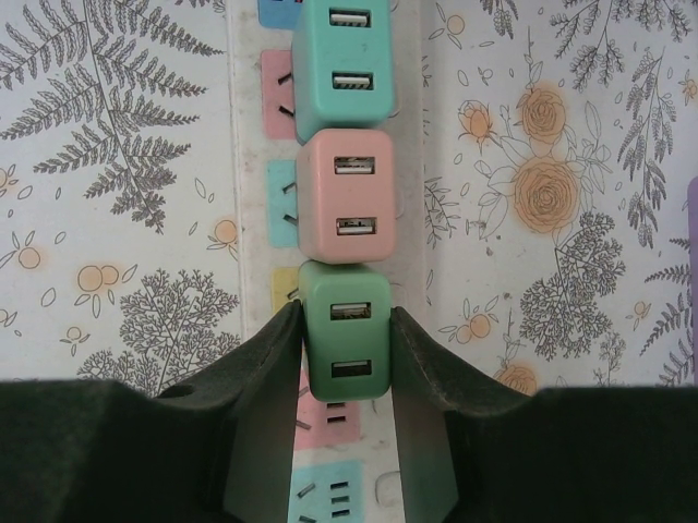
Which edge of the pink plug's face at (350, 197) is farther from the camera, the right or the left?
right
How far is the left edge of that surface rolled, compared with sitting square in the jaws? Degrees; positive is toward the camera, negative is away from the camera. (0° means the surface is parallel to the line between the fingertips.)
14
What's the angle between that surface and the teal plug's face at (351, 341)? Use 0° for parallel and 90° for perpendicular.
2 degrees
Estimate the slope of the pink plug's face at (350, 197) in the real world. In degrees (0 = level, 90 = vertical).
1 degree
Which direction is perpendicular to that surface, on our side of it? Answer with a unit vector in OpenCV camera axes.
x=0.23, y=0.07, z=-0.97
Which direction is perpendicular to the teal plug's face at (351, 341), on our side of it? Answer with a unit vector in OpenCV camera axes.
x=0.21, y=0.09, z=-0.97
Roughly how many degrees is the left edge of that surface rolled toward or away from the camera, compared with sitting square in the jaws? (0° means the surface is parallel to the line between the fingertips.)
12 degrees toward
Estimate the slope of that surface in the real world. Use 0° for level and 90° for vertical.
1 degree
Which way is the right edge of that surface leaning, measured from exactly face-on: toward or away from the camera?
away
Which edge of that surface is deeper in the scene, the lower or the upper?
lower
